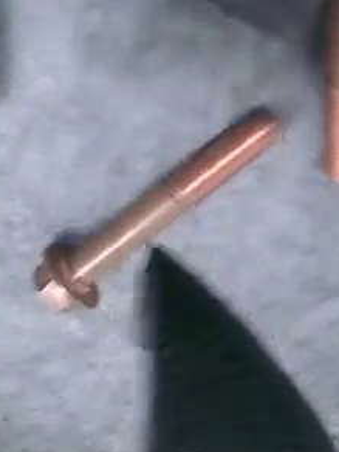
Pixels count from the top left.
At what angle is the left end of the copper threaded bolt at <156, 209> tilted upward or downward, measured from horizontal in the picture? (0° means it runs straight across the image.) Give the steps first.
Ends: left <43, 299>; right <274, 115>
Result: down by 39°

